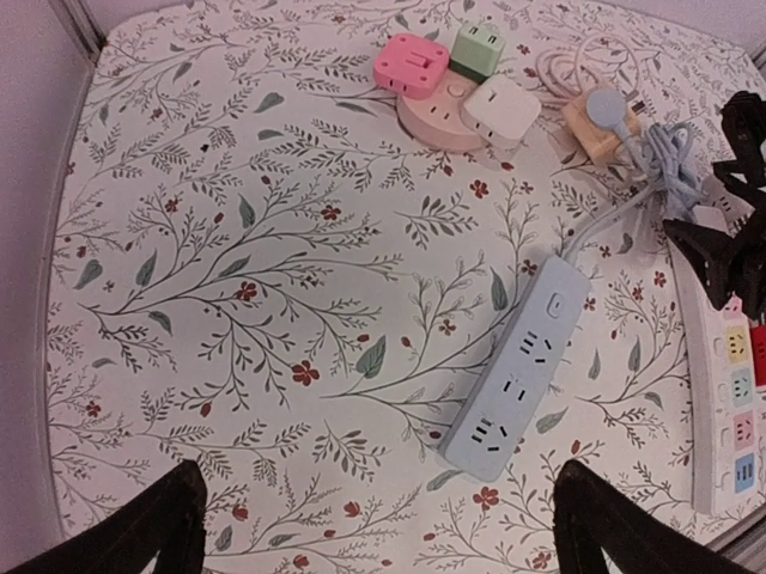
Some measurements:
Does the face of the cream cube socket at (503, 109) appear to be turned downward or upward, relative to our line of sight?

Up

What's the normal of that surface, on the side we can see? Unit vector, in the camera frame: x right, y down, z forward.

[0.08, -0.26, -0.96]

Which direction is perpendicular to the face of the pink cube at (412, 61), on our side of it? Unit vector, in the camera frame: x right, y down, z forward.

[0.07, -0.24, -0.97]

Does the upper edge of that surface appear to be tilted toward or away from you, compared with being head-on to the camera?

Away

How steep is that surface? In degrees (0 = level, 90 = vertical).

2°

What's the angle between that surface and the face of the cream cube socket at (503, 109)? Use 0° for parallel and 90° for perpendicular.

1°

